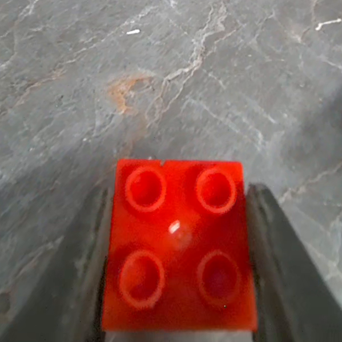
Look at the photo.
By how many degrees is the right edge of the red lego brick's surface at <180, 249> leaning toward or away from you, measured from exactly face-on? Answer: away by 2 deg
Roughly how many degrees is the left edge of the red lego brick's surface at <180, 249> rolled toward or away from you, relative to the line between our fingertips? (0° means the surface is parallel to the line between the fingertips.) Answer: toward by 2 deg
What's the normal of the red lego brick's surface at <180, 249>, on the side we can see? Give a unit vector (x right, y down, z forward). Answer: x=0.01, y=-0.26, z=-0.97
